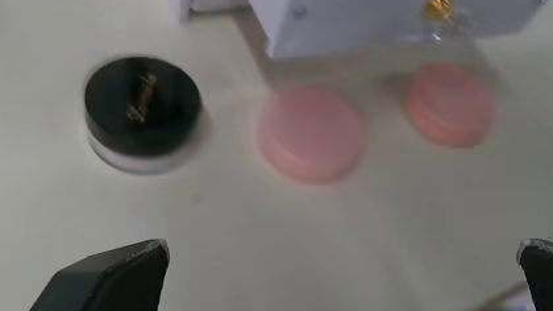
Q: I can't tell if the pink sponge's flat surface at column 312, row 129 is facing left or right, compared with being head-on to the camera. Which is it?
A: right
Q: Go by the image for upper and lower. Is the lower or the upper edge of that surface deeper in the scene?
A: the upper edge
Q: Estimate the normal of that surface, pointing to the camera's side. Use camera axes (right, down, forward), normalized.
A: x=0.25, y=-0.57, z=-0.78
